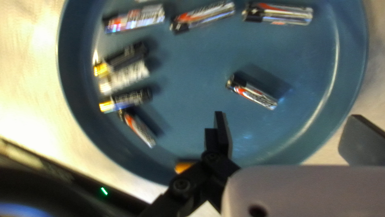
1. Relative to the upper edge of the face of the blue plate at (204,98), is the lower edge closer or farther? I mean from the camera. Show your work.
Normal (right, down, forward): (-0.02, 0.50, -0.87)
Result: Farther.
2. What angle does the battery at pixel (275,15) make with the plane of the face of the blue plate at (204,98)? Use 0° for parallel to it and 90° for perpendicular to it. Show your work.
Ends: left (241,14); right (312,17)
Axis, right to left (right, down, forward): (-1.00, -0.03, -0.03)
Other normal: (-0.02, 0.50, -0.87)
Result: 2°.
